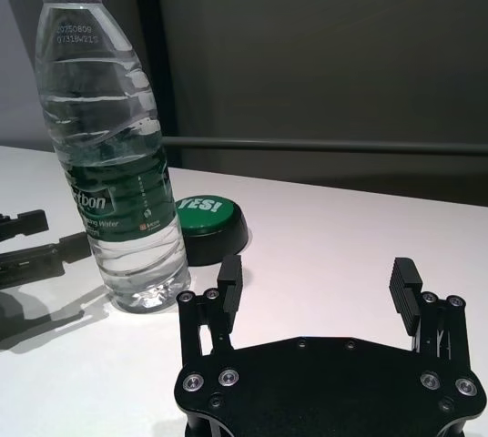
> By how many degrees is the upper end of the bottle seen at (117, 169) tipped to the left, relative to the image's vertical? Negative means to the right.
15
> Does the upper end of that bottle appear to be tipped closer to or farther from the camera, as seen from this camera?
closer
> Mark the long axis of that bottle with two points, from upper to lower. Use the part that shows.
(72, 0) and (155, 310)
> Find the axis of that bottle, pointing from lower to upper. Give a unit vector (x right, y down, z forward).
[-0.07, -0.86, -0.50]
